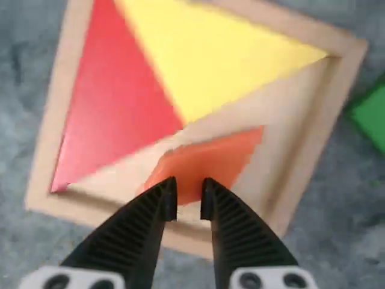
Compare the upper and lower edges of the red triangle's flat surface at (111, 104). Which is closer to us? Upper
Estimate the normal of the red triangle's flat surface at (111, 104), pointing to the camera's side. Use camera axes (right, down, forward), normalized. [0.04, 0.27, -0.96]
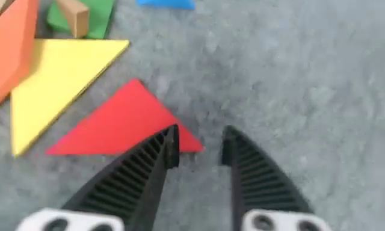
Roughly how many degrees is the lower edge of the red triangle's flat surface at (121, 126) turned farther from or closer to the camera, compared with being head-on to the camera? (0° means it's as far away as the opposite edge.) Closer by 7°
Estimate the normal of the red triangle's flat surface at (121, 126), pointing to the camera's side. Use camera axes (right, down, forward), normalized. [0.36, -0.15, -0.92]
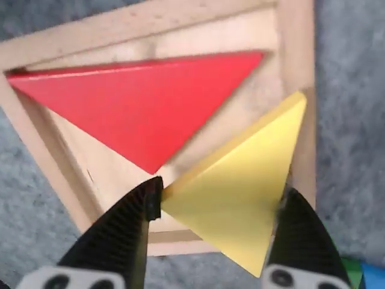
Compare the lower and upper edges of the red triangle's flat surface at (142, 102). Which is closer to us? Upper
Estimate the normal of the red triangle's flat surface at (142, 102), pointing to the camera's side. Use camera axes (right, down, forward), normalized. [-0.09, 0.52, -0.85]
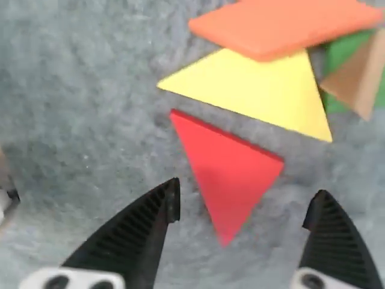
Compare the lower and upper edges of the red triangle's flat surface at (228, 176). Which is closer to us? Upper
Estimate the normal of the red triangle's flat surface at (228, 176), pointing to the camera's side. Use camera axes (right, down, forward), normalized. [0.03, 0.45, -0.89]
